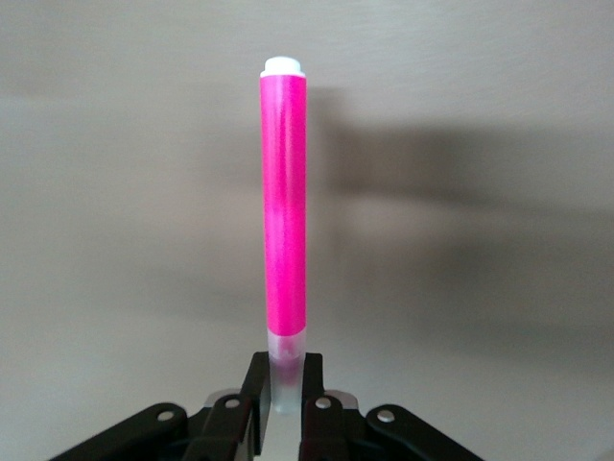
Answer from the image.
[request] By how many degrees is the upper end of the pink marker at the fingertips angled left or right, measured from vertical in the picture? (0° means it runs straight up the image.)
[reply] left by 1 degree
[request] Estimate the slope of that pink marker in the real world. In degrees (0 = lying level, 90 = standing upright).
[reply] 4 degrees
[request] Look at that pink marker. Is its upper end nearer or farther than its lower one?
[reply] nearer
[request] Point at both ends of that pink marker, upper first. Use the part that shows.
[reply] (283, 57) and (287, 412)
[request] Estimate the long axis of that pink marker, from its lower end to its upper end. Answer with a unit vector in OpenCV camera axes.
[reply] x=0.01, y=-0.95, z=-0.30
